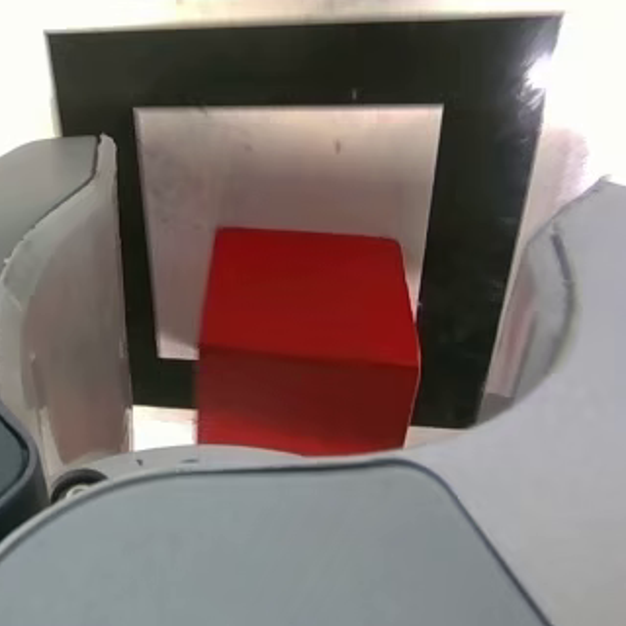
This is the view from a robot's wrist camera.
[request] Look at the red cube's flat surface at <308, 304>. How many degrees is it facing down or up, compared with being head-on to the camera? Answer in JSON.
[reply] {"direction": "up", "degrees": 50}
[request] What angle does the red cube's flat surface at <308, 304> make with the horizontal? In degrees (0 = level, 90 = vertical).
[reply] 88 degrees
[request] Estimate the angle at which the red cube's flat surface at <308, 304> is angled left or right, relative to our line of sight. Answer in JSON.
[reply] {"direction": "right", "degrees": 7}
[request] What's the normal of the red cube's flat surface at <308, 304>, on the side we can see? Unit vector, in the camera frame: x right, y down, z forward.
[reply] [0.08, -0.75, -0.65]
